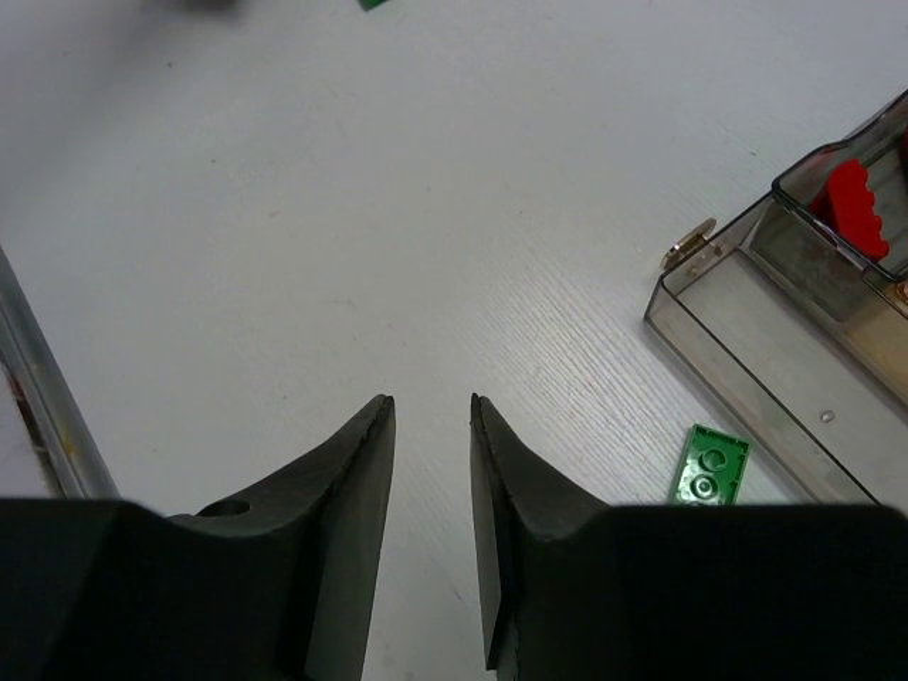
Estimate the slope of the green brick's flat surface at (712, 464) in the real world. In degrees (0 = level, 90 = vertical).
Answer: 5 deg
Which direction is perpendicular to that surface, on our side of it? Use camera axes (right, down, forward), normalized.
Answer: x=-0.28, y=-0.26, z=-0.92
